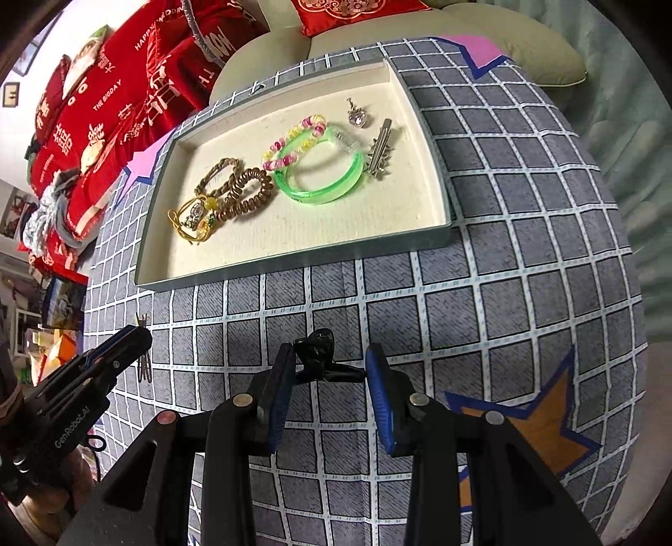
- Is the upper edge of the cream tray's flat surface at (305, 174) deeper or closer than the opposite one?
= Deeper
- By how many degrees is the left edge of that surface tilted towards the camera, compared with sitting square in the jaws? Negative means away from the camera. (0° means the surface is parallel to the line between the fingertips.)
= -17
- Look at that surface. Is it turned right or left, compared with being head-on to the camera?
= Left
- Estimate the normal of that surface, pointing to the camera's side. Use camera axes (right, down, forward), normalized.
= [-0.27, -0.26, -0.93]
